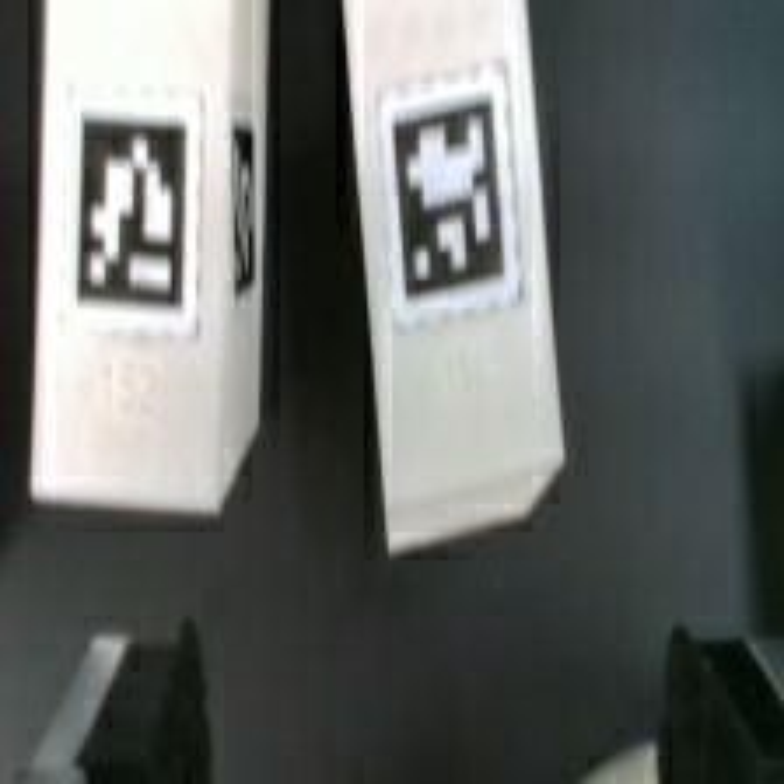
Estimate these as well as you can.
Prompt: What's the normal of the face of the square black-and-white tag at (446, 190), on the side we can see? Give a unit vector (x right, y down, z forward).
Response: [0.01, -0.03, -1.00]

